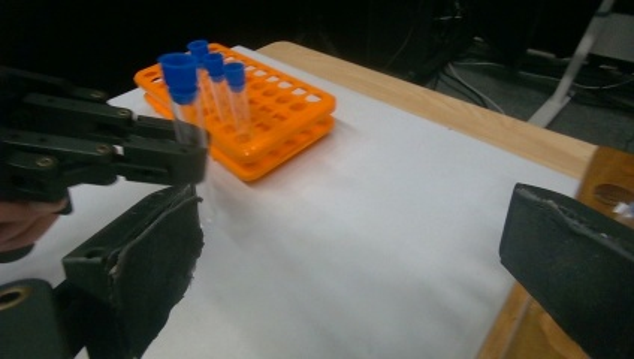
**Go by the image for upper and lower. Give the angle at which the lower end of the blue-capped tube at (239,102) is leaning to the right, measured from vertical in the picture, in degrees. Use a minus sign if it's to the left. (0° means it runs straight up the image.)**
9

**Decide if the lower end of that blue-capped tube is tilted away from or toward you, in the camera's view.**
Away

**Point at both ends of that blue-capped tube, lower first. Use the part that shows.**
(245,140) and (232,62)

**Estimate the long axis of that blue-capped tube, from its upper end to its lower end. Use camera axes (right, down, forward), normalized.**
(-0.03, 0.70, 0.71)

